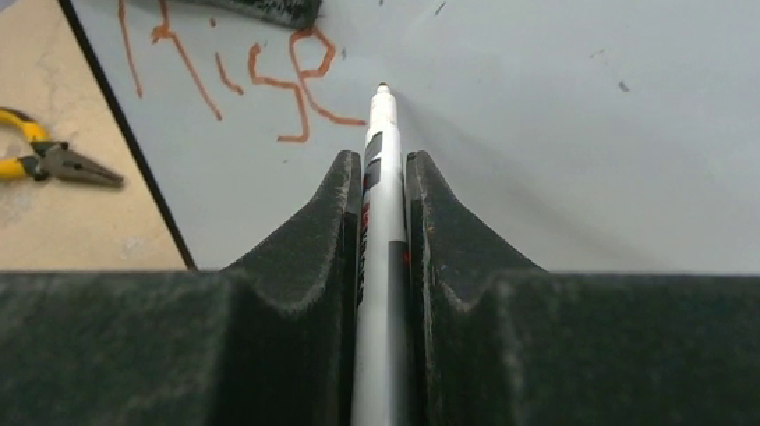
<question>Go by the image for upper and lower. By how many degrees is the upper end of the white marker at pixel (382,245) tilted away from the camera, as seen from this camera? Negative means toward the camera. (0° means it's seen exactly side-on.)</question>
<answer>60</answer>
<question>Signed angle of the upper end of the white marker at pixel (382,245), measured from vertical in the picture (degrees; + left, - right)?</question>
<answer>0</answer>
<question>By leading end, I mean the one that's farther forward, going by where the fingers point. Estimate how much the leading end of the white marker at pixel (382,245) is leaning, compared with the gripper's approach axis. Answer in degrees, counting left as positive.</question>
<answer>1</answer>
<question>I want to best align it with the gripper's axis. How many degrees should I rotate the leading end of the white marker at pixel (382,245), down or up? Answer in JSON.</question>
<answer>{"turn": "up", "degrees": 25}</answer>
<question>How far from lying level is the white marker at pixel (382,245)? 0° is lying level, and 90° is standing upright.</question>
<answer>29°</answer>
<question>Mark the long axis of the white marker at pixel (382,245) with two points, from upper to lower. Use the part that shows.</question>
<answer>(383,84) and (382,425)</answer>
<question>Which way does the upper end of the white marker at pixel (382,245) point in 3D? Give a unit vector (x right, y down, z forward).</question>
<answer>(0.00, -0.54, 0.84)</answer>
